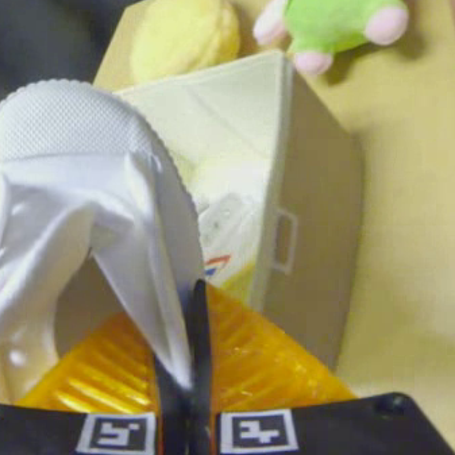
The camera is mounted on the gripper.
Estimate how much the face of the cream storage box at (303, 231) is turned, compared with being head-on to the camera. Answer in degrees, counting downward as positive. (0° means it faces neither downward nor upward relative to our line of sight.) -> -1
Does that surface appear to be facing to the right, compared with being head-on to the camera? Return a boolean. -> True
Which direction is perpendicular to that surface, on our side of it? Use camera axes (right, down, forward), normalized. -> x=0.84, y=0.01, z=-0.54
